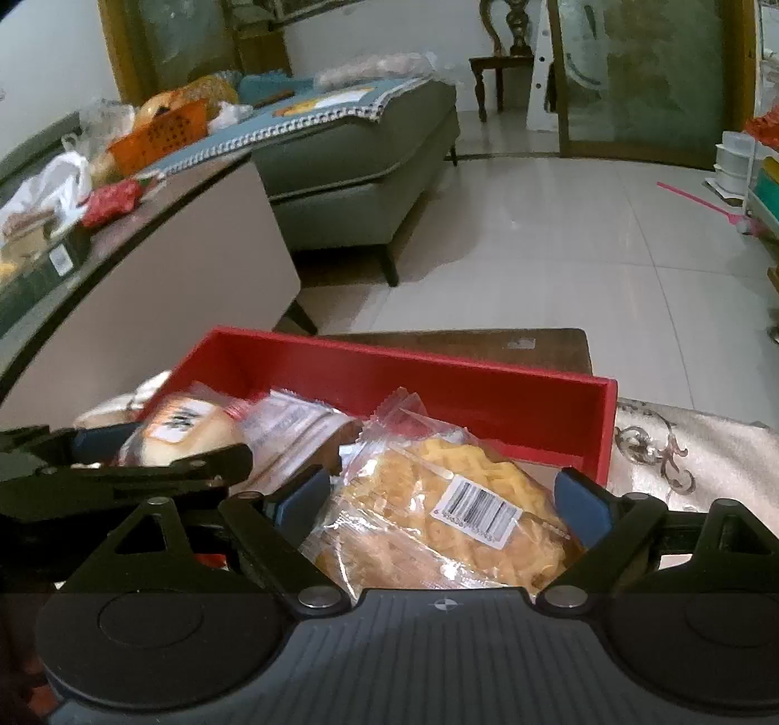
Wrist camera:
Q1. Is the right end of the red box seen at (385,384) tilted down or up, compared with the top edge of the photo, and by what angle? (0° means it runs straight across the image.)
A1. down by 10 deg

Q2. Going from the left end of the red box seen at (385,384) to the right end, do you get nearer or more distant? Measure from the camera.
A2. nearer

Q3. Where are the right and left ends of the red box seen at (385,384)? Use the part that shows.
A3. (618,422) and (154,343)

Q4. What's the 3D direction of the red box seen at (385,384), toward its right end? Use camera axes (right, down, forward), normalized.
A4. x=0.91, y=0.13, z=-0.40

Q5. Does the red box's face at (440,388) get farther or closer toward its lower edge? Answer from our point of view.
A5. farther

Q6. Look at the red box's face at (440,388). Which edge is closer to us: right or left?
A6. right

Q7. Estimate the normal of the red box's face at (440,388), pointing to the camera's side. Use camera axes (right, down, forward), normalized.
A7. x=-0.42, y=0.65, z=-0.64

